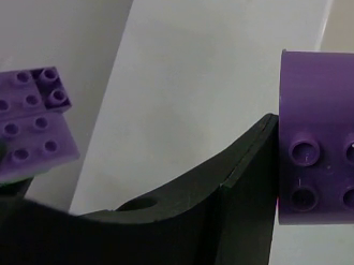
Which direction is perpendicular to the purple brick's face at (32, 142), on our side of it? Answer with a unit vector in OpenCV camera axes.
x=0.57, y=-0.35, z=-0.74
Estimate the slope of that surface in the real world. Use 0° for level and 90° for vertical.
88 deg.
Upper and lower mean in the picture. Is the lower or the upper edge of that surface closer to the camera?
Lower.
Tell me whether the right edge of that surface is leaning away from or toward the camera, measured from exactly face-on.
Away.
